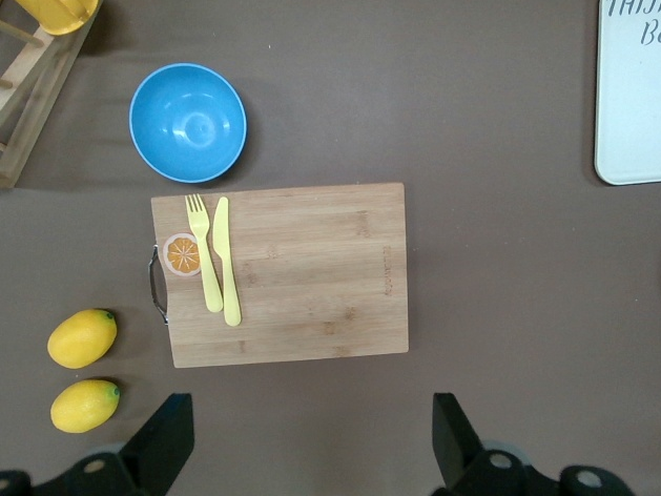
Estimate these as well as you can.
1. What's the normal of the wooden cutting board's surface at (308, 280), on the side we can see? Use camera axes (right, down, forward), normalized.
(0.02, 0.17, -0.99)
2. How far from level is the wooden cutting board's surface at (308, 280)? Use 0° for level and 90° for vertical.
1 deg.
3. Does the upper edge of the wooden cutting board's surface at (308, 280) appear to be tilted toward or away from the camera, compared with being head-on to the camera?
Toward.
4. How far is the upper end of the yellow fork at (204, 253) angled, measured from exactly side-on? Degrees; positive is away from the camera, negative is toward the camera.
-6
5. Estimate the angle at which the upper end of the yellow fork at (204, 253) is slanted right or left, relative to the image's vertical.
Left by 11 deg.
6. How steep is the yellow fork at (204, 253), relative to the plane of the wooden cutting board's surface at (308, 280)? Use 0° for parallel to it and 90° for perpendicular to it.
1 deg.
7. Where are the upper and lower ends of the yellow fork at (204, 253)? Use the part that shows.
(193, 194) and (215, 312)
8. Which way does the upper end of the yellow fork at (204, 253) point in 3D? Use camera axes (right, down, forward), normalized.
(-0.14, -0.98, -0.14)
